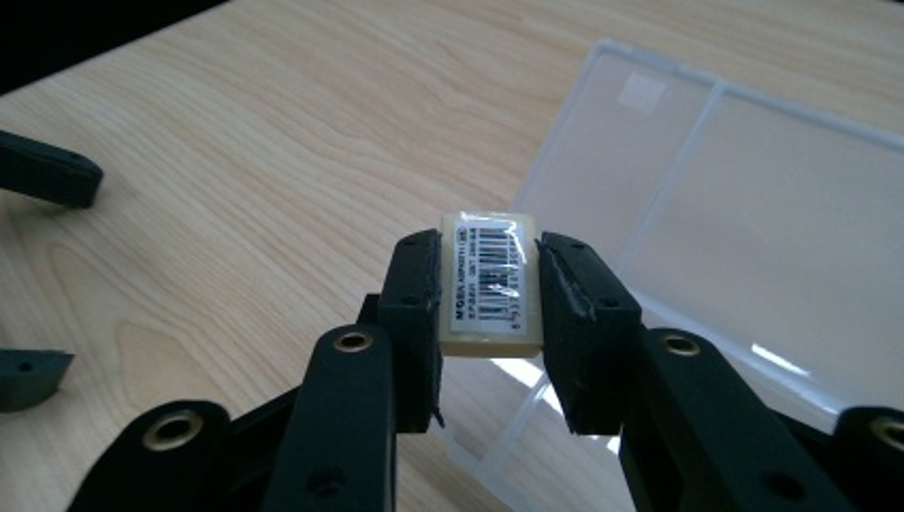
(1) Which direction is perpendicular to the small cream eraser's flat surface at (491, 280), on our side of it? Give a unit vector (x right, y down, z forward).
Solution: x=0.01, y=-0.55, z=-0.84
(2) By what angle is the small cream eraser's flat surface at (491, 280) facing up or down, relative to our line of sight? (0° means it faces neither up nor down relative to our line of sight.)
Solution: Up by 30°
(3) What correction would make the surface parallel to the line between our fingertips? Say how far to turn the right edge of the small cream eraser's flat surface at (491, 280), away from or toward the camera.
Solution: 0°
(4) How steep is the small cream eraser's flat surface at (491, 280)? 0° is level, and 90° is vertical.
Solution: 4°
